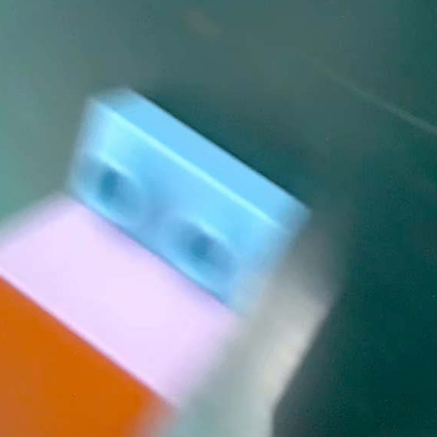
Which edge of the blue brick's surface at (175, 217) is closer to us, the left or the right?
Right
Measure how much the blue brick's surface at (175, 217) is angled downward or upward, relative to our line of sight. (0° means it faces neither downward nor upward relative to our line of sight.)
Down by 18 deg
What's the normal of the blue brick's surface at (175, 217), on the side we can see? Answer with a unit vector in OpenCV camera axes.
(-0.36, 0.29, -0.89)
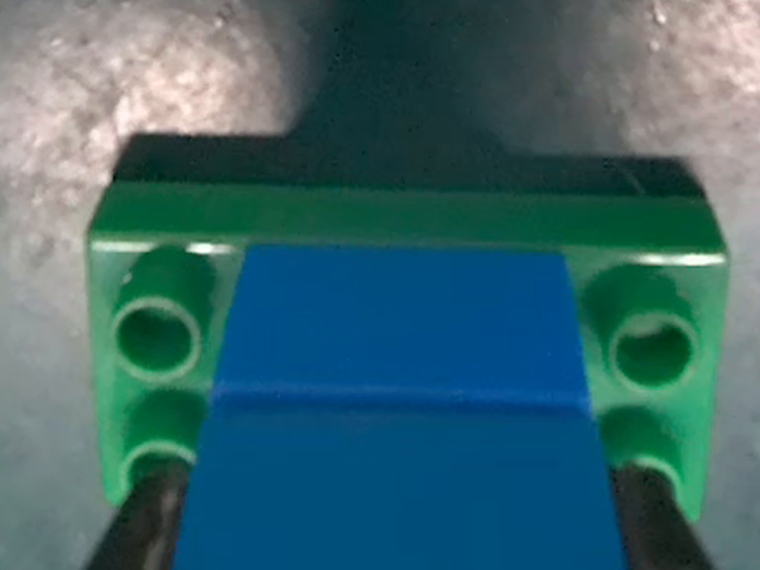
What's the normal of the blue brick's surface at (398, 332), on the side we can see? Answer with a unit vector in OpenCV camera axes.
(0.06, -0.81, -0.58)
